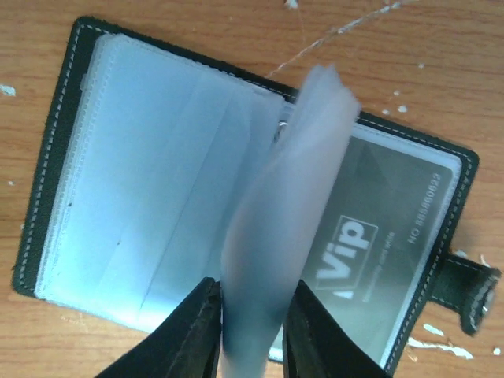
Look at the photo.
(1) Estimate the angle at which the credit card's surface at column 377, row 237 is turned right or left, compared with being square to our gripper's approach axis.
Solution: 5° right
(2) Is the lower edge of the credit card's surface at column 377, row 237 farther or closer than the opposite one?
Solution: Farther
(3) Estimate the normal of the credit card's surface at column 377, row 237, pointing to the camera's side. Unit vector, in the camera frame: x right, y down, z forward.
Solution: [0.06, 0.14, -0.99]
